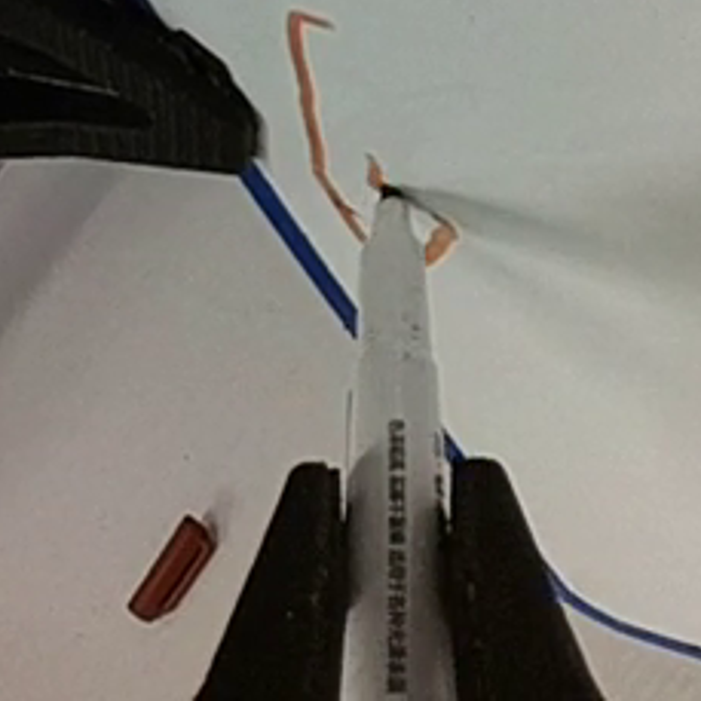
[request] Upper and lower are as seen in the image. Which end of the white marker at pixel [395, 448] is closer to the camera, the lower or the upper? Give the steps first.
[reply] Ends: upper [393, 197]; lower [397, 700]
Axis, lower to upper (right, down, forward): x=0.03, y=-0.62, z=0.79
Result: lower
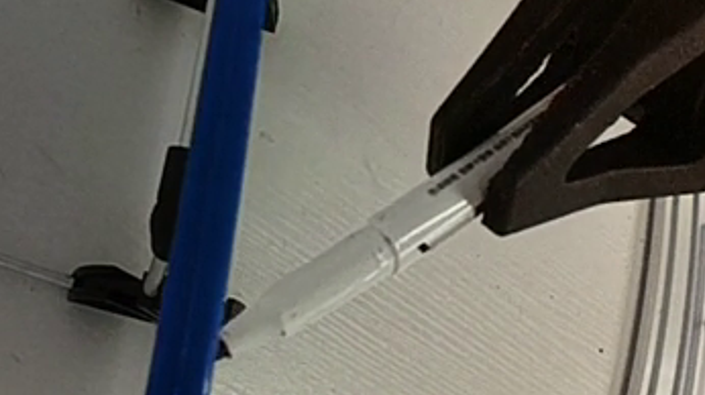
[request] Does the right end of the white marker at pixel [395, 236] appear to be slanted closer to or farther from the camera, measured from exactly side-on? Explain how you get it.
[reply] Ends: right [552, 110]; left [230, 352]
Axis, left to right (right, down, forward): x=0.77, y=-0.54, z=0.33
Result: farther
